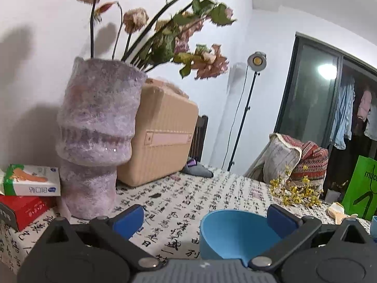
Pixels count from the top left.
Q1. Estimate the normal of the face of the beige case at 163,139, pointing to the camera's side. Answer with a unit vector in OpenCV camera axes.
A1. x=0.89, y=0.27, z=-0.36

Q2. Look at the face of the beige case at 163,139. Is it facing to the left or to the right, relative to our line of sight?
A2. Right.

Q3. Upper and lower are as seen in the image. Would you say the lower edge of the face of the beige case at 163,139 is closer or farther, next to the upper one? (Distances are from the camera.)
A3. Farther.

